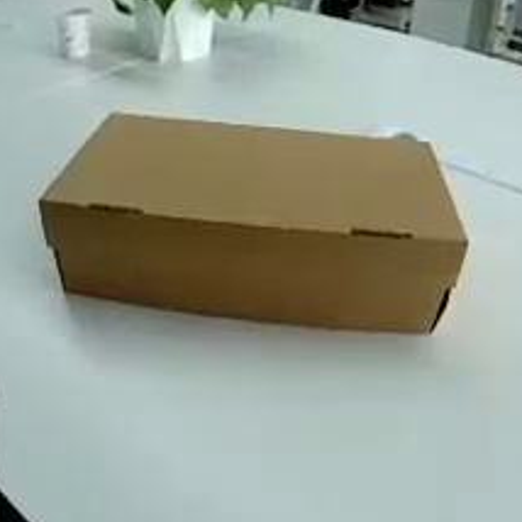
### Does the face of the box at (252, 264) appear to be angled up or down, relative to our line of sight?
Down.

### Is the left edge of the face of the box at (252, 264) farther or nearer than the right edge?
Farther.

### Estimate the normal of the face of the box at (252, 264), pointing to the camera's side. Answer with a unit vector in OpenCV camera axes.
x=-0.11, y=0.65, z=-0.75

